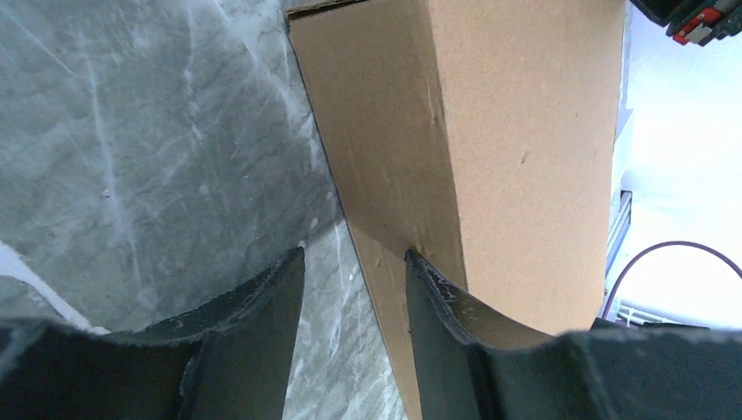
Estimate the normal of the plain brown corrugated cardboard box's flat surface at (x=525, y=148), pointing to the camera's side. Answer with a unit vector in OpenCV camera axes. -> [0.69, 0.16, -0.70]
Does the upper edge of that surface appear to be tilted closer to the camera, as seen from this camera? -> yes
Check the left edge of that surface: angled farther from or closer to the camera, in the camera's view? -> closer
